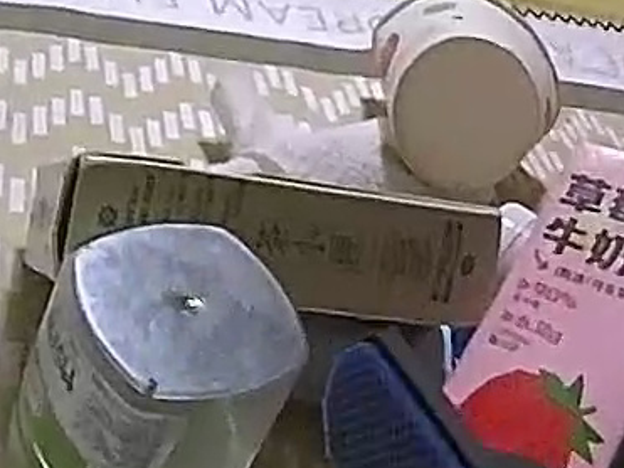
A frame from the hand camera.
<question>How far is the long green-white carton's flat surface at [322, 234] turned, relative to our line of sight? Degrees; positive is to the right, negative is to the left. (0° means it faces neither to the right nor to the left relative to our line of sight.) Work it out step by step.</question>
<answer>Normal (right, down, forward): (0.36, 0.18, -0.91)
Result: 22</answer>
